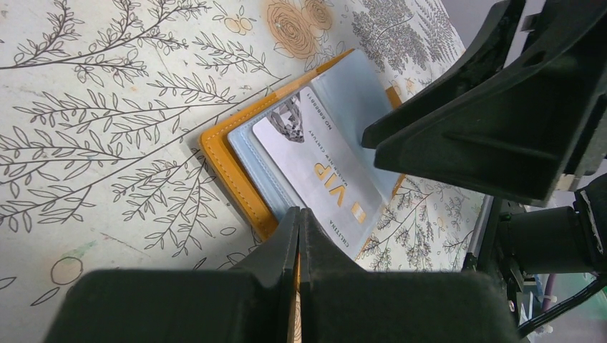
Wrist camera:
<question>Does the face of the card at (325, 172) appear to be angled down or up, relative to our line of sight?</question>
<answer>Up</answer>
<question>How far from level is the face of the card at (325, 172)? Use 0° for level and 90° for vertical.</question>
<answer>2°</answer>
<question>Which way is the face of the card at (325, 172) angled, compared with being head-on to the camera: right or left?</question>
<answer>Right</answer>
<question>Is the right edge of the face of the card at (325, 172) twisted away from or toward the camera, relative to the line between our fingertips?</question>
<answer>Away</answer>
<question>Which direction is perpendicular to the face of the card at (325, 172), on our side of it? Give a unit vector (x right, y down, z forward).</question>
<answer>x=0.65, y=-0.25, z=-0.72</answer>
